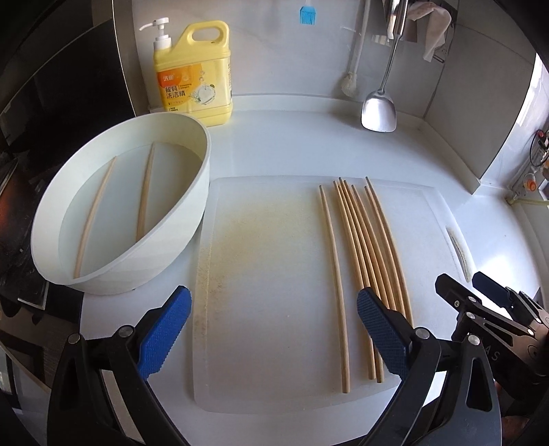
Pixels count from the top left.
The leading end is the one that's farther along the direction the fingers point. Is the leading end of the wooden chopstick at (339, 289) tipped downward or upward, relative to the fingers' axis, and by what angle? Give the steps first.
Ends: upper (321, 185); lower (346, 393)
Axis, lower to upper (right, down, forward): [0.00, -0.82, 0.58]
Fingers: [-0.01, -0.23, 0.97]
Result: upward by 41 degrees
